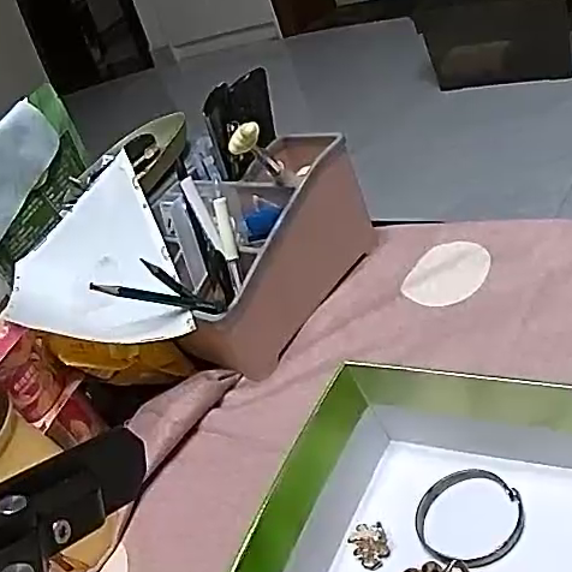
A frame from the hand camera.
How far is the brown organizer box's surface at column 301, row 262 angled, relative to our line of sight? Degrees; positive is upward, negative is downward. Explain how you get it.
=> Normal (right, down, forward): x=0.69, y=0.17, z=-0.71
Result: -12
